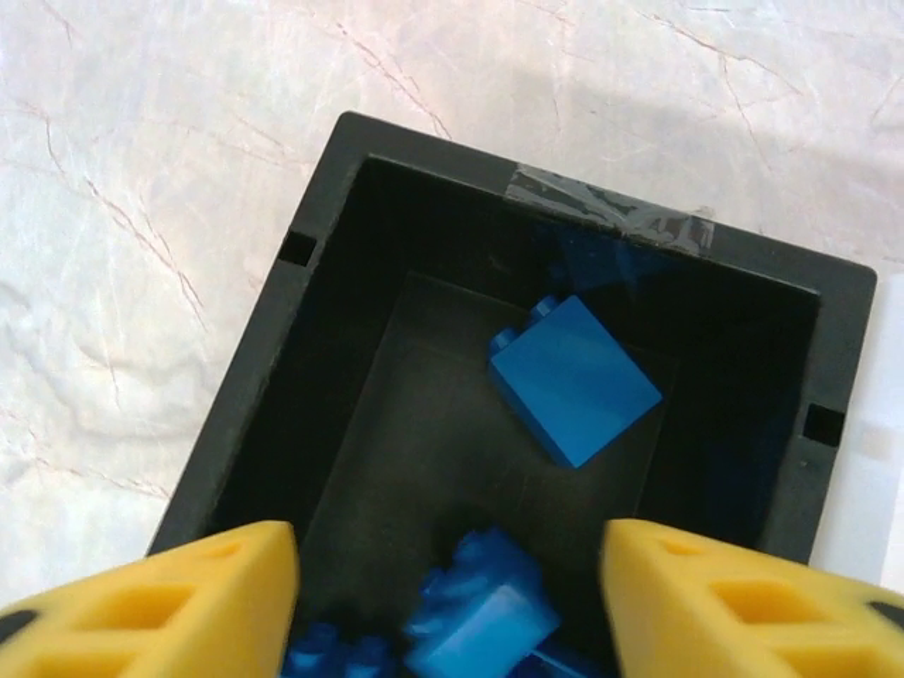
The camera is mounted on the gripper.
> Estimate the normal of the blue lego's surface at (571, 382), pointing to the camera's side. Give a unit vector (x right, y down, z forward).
[-0.07, -0.14, -0.99]
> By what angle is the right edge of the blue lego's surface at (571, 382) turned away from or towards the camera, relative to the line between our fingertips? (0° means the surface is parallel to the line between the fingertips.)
5 degrees towards.
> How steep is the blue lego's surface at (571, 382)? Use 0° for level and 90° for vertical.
4 degrees.
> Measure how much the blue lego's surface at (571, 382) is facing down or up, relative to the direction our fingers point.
34 degrees up.
